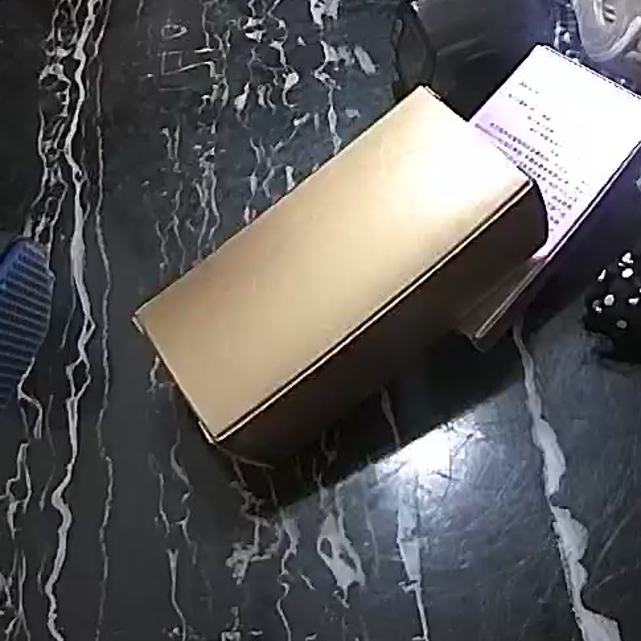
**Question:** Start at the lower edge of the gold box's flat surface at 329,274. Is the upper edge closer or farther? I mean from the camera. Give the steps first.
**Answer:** Normal (right, down, forward): x=-0.28, y=-0.32, z=-0.91
Result: Farther

